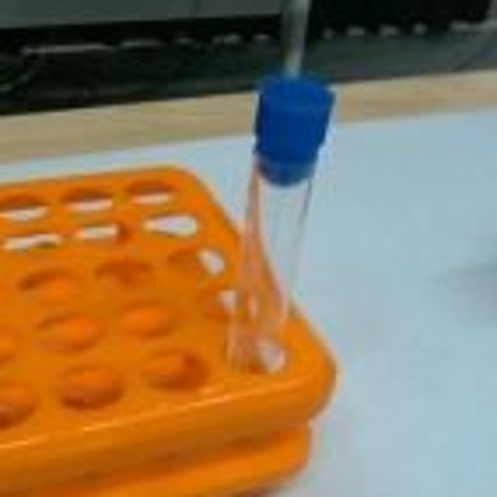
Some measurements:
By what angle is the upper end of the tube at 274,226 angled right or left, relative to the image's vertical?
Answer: Right by 9 degrees
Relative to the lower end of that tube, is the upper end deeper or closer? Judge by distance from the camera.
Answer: Closer
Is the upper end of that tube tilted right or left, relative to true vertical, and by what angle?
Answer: 0 degrees
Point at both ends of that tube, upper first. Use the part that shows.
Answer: 298,75 and 252,369
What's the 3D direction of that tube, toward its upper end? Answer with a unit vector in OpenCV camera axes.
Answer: [0.11, -0.83, -0.55]
